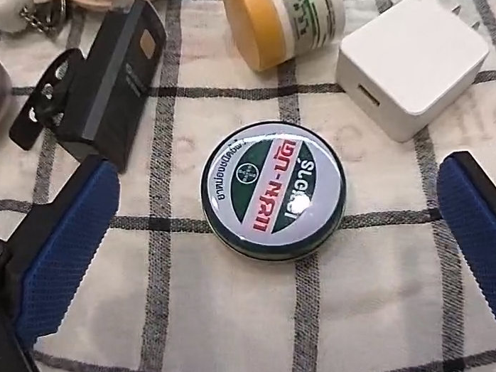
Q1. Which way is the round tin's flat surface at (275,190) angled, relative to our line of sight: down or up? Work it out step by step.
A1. Normal (right, down, forward): (-0.06, -0.33, -0.94)
Result: up

